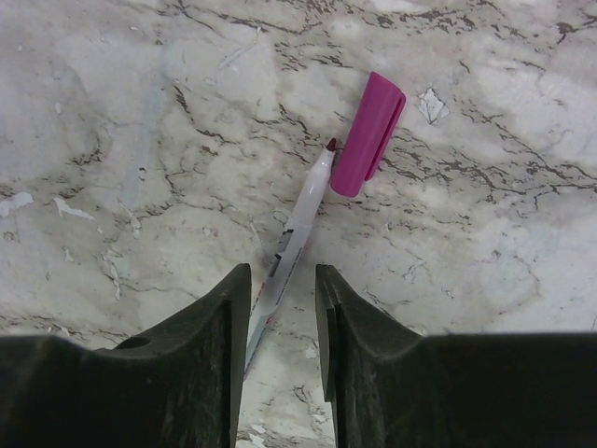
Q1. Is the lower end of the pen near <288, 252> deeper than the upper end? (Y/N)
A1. Y

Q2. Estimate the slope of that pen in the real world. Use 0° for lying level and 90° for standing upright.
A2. 1°

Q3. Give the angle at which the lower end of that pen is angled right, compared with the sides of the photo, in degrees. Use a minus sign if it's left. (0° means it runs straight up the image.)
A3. -22

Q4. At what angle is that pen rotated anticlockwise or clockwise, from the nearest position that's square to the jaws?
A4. 21° clockwise

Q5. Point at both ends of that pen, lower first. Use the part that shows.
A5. <239, 370> and <334, 139>

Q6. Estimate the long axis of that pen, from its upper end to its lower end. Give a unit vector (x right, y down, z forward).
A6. [-0.34, 0.83, 0.45]

